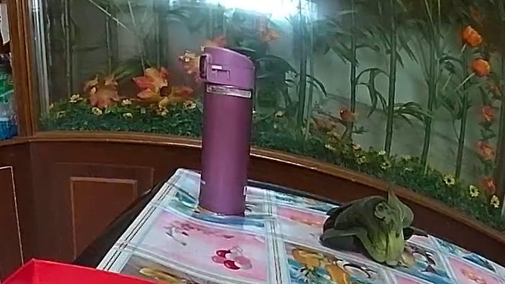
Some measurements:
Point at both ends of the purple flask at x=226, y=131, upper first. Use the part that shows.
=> x=227, y=47 and x=220, y=216
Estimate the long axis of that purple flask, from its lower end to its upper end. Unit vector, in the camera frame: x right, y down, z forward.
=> [0.12, -0.99, -0.12]
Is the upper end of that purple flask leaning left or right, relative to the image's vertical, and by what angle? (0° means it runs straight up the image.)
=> Right by 2°
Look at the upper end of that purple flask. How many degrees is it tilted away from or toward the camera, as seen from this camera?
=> Toward by 6°
